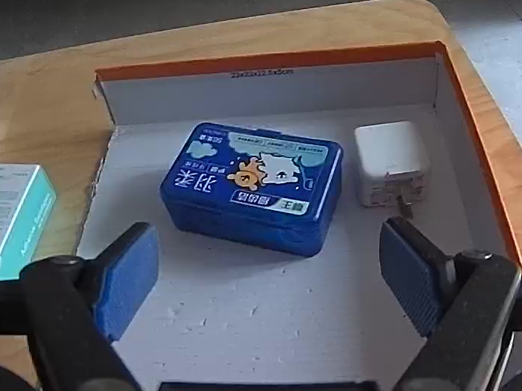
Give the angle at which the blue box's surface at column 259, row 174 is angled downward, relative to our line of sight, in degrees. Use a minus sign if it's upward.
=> -41
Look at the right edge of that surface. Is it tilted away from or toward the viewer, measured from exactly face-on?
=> toward the viewer
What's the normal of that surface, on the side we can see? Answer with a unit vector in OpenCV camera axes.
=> x=-0.14, y=-0.62, z=-0.77
